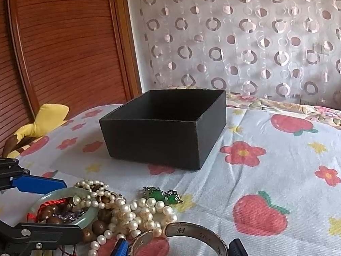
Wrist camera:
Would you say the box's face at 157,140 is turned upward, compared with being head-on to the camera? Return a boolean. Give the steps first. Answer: Normal (right, down, forward): [-0.43, 0.42, -0.80]
Result: False
